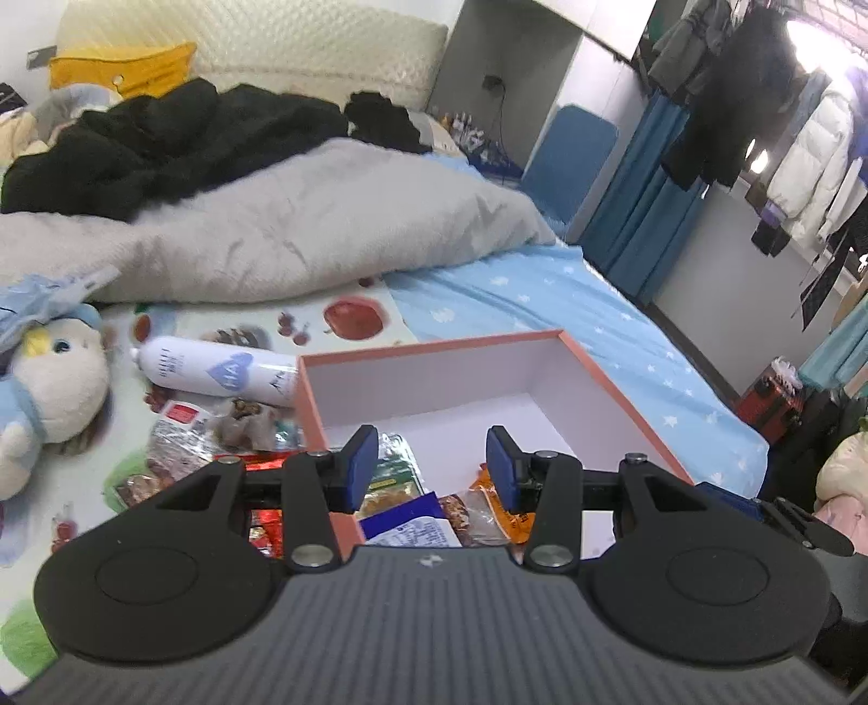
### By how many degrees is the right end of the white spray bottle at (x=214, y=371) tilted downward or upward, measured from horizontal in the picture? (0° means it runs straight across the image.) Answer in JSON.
{"direction": "down", "degrees": 8}

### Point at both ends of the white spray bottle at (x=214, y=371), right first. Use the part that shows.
(x=296, y=382) and (x=134, y=358)

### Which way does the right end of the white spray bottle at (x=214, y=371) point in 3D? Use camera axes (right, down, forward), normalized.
[0.96, 0.12, 0.26]

